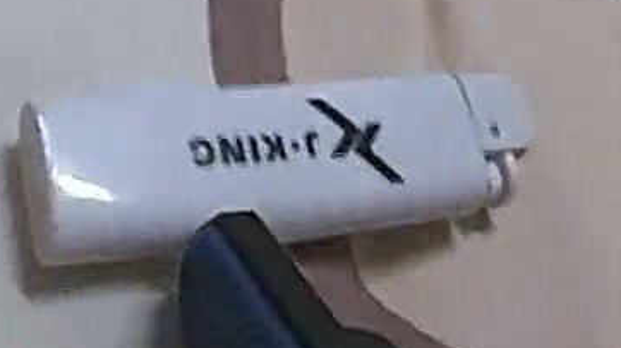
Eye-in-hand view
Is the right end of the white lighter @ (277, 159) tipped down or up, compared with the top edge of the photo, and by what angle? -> 4 deg up
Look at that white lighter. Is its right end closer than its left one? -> nope
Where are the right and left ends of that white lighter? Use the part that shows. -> (532, 135) and (18, 173)
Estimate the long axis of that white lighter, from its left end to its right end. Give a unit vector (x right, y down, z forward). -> [0.87, -0.05, 0.49]
